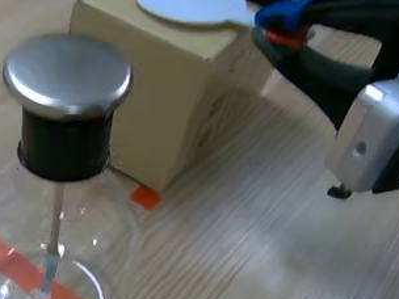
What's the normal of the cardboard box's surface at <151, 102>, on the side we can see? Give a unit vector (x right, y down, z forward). x=-0.41, y=0.44, z=-0.80
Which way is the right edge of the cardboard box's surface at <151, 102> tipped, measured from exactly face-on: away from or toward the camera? toward
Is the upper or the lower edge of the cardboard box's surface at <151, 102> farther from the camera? lower
